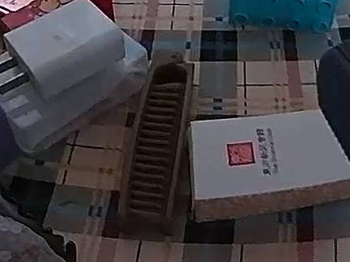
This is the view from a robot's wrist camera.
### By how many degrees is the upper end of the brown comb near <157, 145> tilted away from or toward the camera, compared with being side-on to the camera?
35 degrees away from the camera

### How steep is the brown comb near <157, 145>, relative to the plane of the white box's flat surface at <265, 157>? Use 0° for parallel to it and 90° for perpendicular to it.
3 degrees

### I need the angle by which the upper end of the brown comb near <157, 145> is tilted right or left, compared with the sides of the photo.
9 degrees right

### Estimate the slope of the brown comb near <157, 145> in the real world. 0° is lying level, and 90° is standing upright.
2 degrees

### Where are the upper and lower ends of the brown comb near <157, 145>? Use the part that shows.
<169, 60> and <143, 229>

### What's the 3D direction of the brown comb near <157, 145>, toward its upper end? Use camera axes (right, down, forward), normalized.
x=0.09, y=-0.81, z=0.58

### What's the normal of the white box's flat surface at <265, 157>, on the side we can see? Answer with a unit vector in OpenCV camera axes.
x=-0.02, y=-0.54, z=-0.84

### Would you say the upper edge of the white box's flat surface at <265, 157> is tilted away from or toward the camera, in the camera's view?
away from the camera

